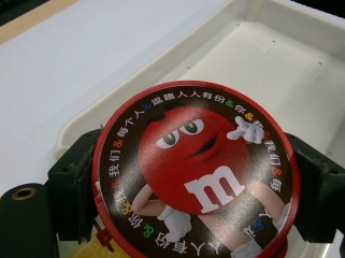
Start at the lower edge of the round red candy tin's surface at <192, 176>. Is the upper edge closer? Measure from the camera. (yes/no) No
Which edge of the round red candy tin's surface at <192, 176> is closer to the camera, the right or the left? Left
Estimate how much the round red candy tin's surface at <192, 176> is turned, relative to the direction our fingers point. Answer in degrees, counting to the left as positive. -4
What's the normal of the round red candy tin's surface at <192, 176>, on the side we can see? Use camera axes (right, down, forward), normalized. [0.07, -0.42, -0.91]
